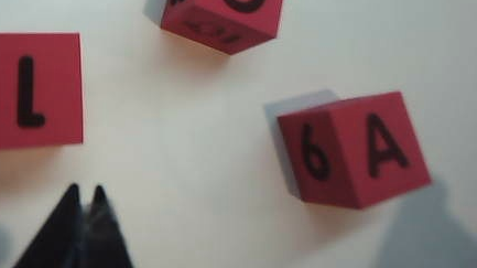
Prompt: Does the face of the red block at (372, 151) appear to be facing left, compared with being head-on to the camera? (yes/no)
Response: no

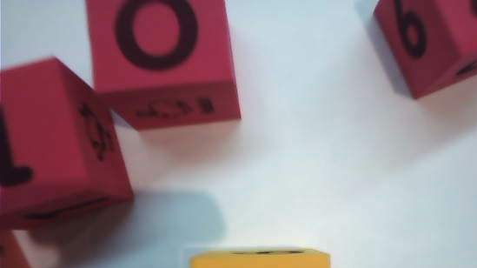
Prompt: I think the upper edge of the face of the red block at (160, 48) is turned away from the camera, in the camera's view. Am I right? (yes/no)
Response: yes

